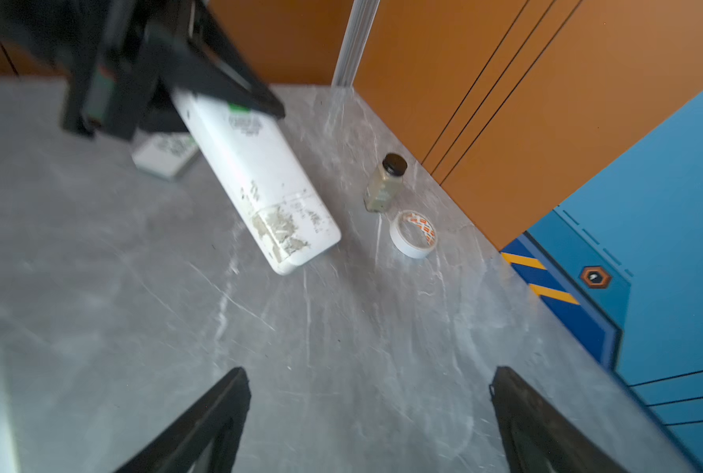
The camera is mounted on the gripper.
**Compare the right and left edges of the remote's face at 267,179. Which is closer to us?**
left

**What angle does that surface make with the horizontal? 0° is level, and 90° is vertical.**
22°

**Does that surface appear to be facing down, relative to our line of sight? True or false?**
false

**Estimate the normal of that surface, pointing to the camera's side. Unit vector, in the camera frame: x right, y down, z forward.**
(0.67, -0.38, -0.64)

